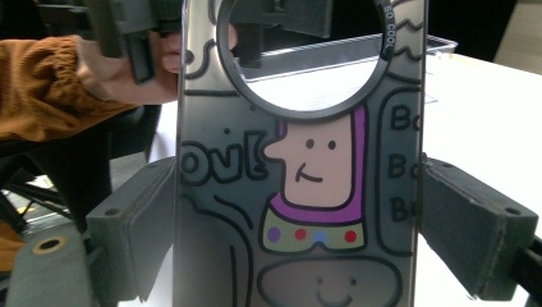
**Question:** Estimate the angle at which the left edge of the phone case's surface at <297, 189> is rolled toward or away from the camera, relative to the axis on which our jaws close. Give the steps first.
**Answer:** Normal (right, down, forward): x=-0.04, y=0.03, z=-1.00
Line between the fingertips: x=1.00, y=0.01, z=0.01
Result: away from the camera by 3 deg

